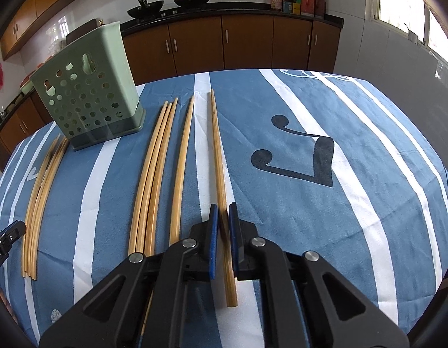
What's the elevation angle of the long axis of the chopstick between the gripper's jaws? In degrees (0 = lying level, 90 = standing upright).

0°

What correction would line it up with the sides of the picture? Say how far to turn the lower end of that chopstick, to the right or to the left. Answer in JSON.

{"turn": "left", "degrees": 5}

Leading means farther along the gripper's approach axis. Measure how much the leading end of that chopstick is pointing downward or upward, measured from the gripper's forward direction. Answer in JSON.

{"direction": "up", "degrees": 36}

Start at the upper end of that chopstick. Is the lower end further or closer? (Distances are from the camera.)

closer

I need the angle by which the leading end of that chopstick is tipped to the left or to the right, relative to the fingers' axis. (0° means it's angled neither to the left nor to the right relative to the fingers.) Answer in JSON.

{"direction": "left", "degrees": 6}

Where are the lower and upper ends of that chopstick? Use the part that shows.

x=232, y=307 and x=212, y=88

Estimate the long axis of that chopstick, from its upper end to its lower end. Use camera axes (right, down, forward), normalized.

x=0.09, y=0.80, z=-0.59

